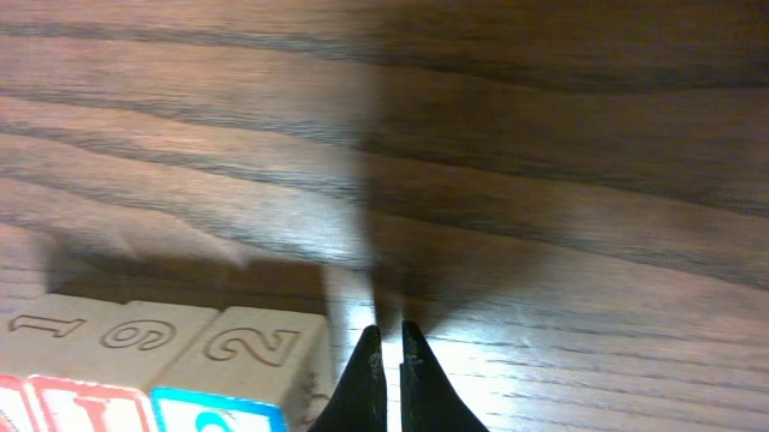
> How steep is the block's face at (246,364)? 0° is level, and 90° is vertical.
86 degrees
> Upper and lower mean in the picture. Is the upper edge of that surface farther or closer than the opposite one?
farther
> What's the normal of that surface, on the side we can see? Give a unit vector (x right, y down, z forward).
(-0.01, -0.91, -0.41)
